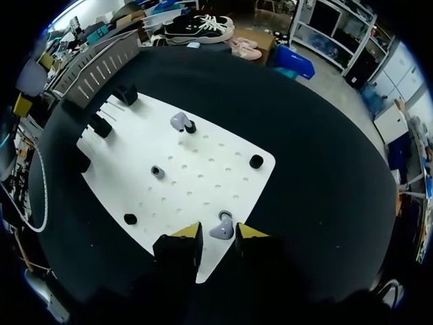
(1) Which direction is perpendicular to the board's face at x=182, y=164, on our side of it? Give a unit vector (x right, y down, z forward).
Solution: x=-0.03, y=-0.33, z=-0.95
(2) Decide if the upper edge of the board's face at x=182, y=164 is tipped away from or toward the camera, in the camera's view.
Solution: Away from the camera
